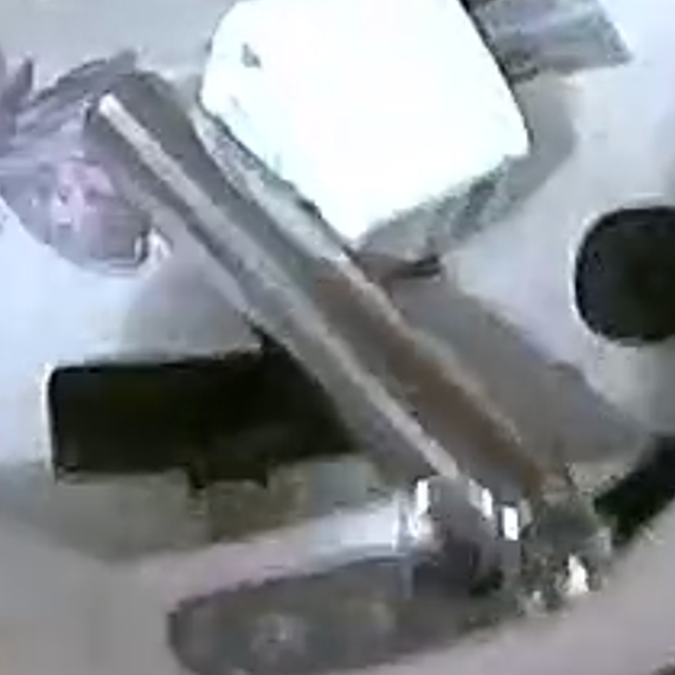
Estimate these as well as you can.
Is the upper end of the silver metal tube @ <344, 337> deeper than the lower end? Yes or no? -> yes
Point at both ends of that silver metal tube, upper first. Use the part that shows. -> <106, 80> and <582, 590>
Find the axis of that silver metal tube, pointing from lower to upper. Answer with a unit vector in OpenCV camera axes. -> [-0.56, -0.61, 0.57]
